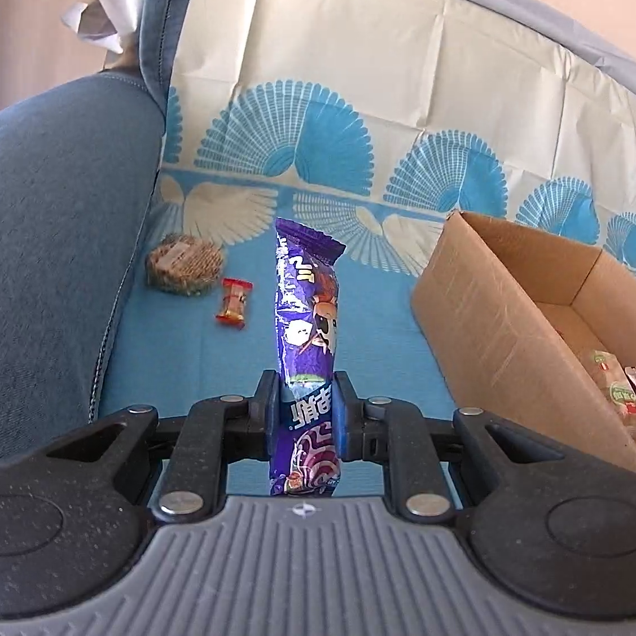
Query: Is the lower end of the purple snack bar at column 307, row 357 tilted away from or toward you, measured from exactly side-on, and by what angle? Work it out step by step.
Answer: Ends: lower column 306, row 496; upper column 308, row 218
Axis, upper to lower (right, down, forward): [0.00, 0.95, -0.31]
Result: 14 deg toward
